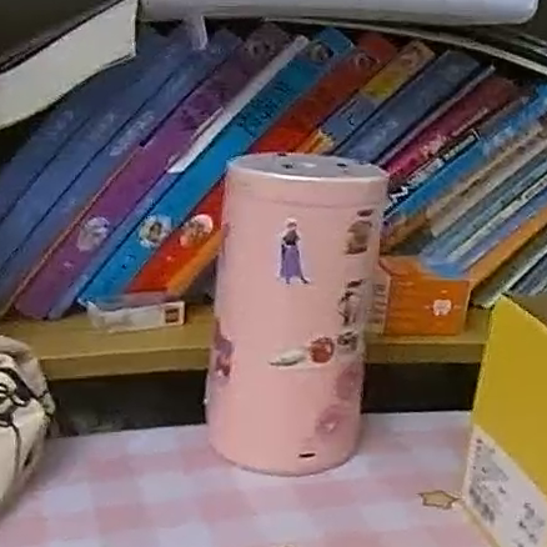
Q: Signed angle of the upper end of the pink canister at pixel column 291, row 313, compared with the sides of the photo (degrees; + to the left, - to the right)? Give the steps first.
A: Ends: upper column 308, row 155; lower column 279, row 473
Result: -5
